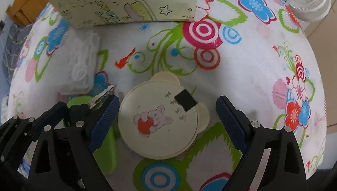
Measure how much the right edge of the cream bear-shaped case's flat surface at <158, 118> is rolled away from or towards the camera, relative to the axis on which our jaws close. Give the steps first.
Normal (right, down, forward): x=-0.08, y=-0.22, z=-0.97
Line between the fingertips: x=1.00, y=0.00, z=0.01
Result: 5 deg towards the camera
